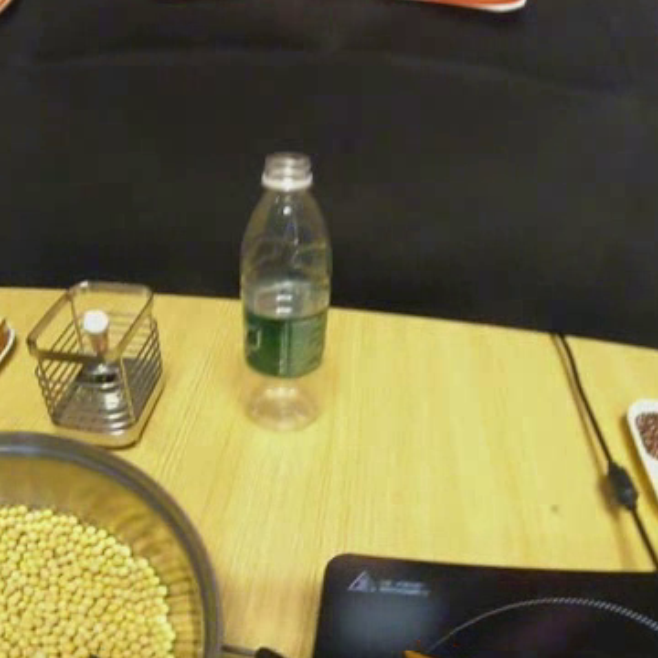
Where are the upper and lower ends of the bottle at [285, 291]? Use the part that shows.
[285, 154] and [283, 428]

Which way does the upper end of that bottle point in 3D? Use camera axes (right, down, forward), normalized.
x=0.05, y=-0.91, z=-0.40

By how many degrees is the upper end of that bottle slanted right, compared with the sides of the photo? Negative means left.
0

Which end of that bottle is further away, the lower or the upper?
The lower end.

